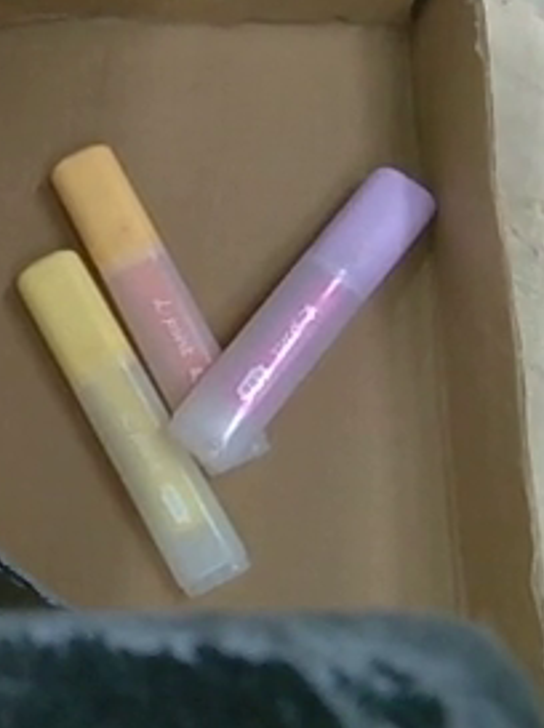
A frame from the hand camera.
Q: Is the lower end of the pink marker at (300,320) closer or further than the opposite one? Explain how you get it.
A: Ends: lower (192,456); upper (411,179)
Axis, upper to lower (right, down, forward): x=-0.60, y=0.77, z=-0.20
Result: closer
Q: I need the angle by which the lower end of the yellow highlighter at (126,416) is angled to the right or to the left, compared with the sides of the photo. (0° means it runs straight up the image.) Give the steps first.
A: Ends: lower (218,585); upper (42,259)
Result: to the right by 28°
